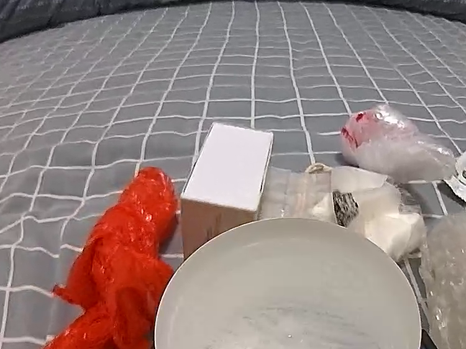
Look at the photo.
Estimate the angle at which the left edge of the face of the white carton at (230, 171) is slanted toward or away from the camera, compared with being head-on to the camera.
7 degrees toward the camera
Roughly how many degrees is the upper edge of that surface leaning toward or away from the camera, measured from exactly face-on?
47 degrees away from the camera
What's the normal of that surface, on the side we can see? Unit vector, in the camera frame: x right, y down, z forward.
(0.08, -0.73, -0.68)
